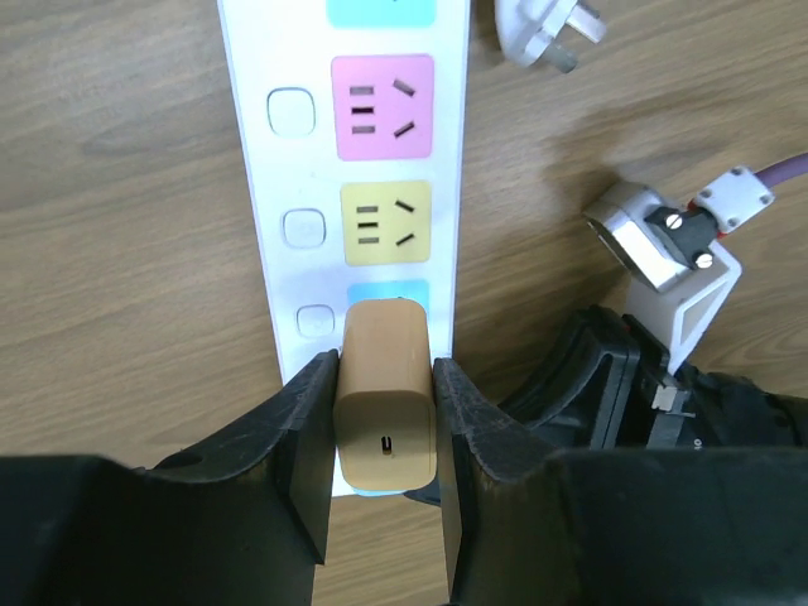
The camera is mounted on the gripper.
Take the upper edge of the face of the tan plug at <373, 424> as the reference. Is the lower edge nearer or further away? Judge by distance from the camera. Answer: further away
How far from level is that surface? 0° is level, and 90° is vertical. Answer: 5°
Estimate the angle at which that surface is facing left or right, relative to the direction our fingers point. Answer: right by 3°
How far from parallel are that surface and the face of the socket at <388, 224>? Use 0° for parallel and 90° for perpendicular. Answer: 6°
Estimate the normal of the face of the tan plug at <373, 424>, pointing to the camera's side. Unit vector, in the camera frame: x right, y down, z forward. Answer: [0.05, 0.47, -0.88]
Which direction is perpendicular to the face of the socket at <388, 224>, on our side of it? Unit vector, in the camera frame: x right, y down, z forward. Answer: [0.14, 0.51, -0.85]
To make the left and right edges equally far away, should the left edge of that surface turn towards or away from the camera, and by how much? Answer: turn it away from the camera by 7°
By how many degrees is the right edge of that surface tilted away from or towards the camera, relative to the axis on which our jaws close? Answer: away by 8°
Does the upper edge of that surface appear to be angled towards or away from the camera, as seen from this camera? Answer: towards
